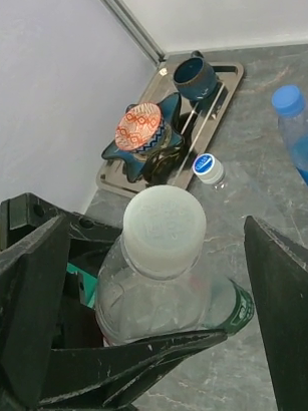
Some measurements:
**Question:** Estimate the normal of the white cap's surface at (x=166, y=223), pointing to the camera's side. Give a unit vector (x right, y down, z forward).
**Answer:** x=-0.01, y=-0.49, z=-0.87

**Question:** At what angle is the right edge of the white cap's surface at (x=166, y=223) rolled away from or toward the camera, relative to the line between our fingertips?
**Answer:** 0 deg

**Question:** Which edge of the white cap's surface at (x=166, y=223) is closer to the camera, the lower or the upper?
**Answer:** The lower edge

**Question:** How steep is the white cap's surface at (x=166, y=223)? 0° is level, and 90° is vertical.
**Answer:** 33 deg

